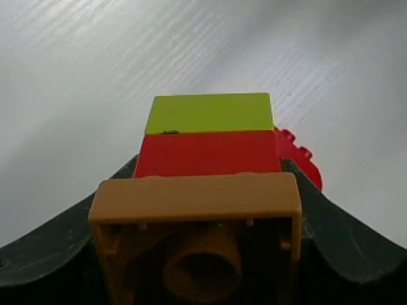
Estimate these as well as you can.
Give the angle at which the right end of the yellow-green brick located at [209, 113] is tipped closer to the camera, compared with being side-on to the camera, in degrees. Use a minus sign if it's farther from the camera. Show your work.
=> Ends: right [272, 112]; left [145, 115]
Axis, left to right (right, down, forward): [0.99, -0.02, -0.11]
Result: 6
